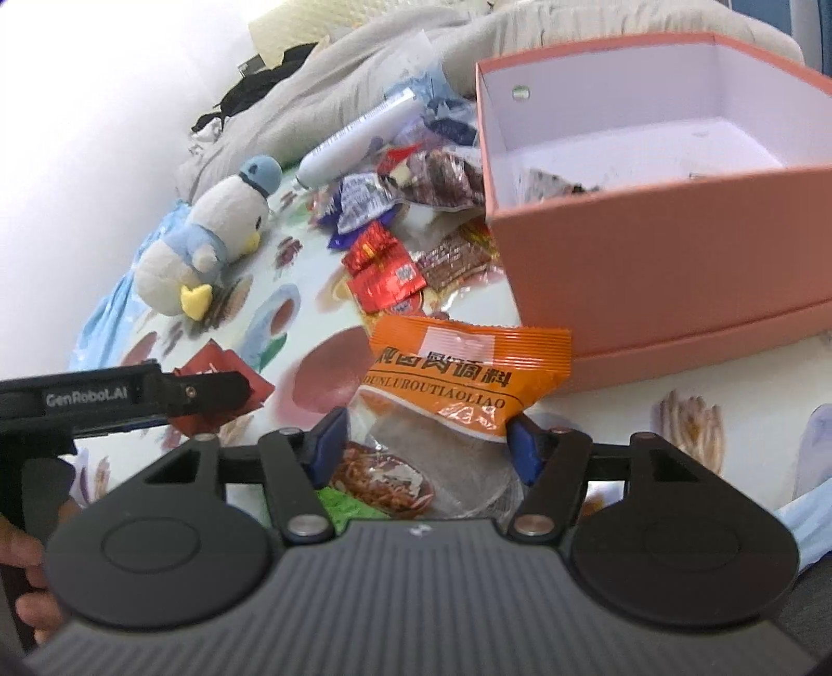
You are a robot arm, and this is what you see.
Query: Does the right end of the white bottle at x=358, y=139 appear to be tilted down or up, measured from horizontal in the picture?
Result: up
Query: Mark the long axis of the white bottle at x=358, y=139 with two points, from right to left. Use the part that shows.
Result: x=419, y=98 and x=299, y=185
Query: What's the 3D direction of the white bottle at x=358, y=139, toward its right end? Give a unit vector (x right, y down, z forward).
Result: x=0.82, y=-0.50, z=-0.27
